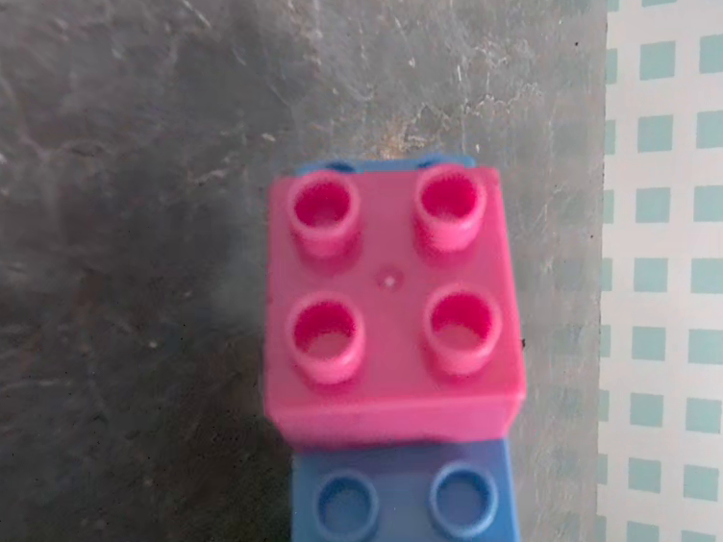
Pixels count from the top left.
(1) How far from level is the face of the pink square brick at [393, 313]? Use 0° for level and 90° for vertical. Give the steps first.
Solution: Normal (right, down, forward): [-0.04, -0.47, -0.88]
Up: [0.88, 0.00, -0.48]
Result: 67 degrees
